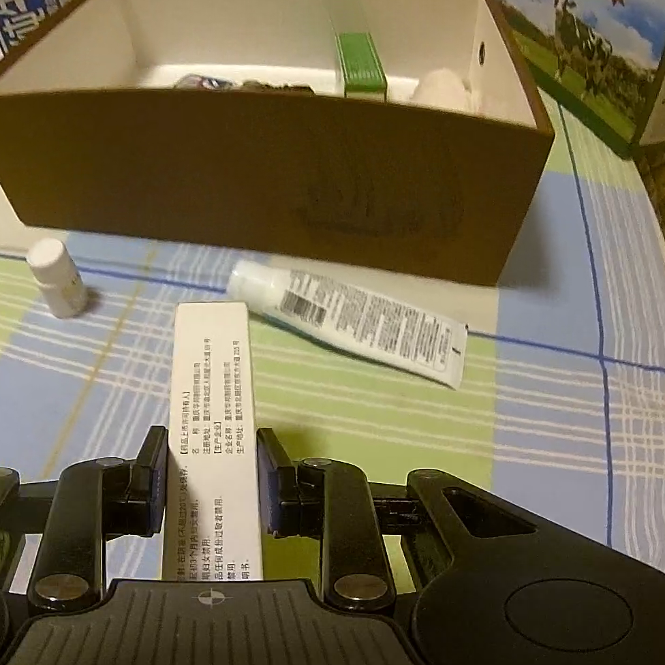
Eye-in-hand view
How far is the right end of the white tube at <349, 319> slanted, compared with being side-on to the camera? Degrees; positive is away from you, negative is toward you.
7
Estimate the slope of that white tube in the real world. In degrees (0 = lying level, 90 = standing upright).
11°
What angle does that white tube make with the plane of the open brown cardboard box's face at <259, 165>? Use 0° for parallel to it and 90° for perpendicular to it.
5°
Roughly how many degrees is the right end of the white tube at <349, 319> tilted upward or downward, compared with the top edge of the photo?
Downward by 19°
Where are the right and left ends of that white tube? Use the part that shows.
<468, 361> and <229, 278>
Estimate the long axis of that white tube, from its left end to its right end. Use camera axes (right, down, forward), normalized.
x=0.94, y=0.32, z=0.08
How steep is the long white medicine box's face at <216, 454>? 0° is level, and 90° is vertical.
6°
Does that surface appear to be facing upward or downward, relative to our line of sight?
Upward
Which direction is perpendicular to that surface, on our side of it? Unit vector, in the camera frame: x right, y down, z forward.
x=0.10, y=-0.62, z=-0.78
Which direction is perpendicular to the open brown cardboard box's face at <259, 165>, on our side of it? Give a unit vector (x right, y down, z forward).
x=-0.15, y=0.83, z=-0.53
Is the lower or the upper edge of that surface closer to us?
The upper edge
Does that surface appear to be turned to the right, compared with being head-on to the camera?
No
